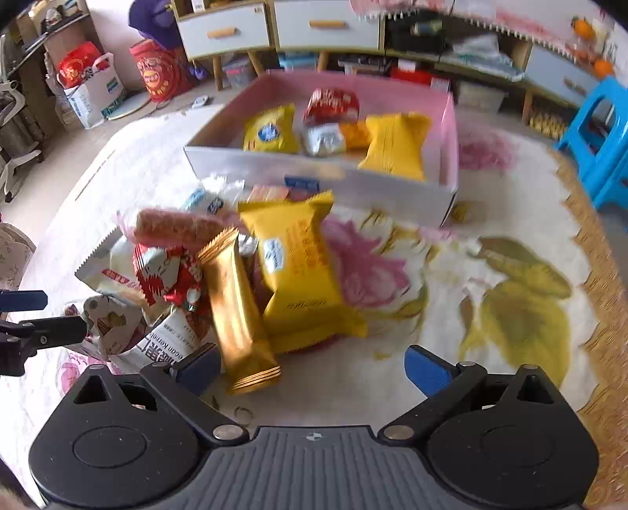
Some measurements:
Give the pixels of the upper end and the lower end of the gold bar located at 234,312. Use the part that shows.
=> 215,233 and 257,389
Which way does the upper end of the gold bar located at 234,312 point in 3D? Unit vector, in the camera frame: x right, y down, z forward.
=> x=-0.32, y=-0.87, z=0.36
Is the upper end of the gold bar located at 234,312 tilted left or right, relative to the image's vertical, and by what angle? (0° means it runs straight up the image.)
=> 15 degrees left.
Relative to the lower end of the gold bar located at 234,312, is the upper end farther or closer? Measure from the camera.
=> Farther.
